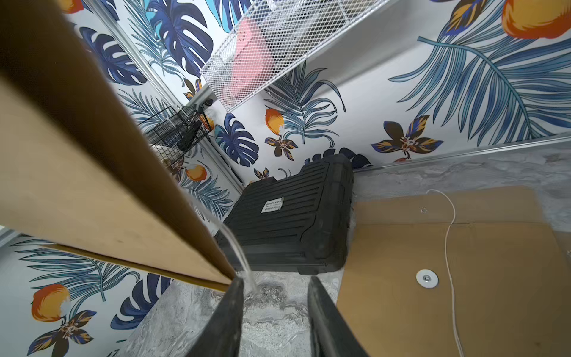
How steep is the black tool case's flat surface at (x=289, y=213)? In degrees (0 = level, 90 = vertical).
2 deg

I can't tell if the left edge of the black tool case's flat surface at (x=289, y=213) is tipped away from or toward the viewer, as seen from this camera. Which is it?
Away from the viewer

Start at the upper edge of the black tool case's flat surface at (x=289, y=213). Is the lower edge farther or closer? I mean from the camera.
Closer

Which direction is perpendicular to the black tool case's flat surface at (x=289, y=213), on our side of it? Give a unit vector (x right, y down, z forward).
[-0.52, -0.74, -0.42]

